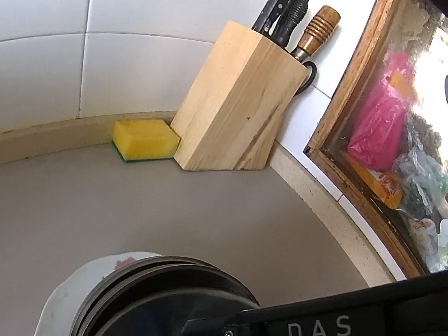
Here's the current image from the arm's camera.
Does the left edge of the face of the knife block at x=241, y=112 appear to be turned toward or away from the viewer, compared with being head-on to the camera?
toward
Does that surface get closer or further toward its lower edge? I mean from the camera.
further
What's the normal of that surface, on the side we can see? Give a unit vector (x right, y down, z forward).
(0.49, 0.62, -0.61)
